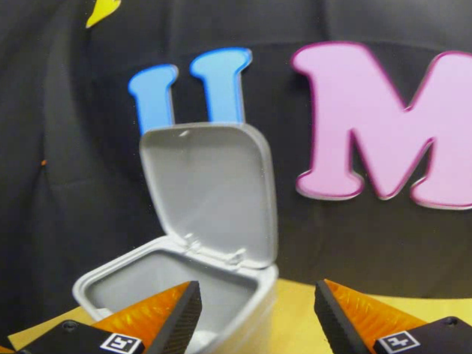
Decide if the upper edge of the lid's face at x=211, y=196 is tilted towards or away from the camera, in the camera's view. towards
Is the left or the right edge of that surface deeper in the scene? left
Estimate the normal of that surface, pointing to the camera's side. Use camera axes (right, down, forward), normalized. [-0.53, 0.33, -0.78]
